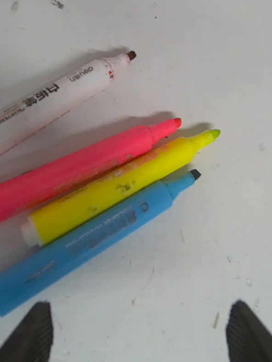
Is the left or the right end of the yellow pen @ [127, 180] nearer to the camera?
left
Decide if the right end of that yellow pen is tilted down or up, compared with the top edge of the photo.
up
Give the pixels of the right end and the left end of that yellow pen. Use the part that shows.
[218, 130] and [30, 234]
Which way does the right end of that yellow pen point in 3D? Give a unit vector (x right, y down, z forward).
x=0.82, y=-0.43, z=0.37
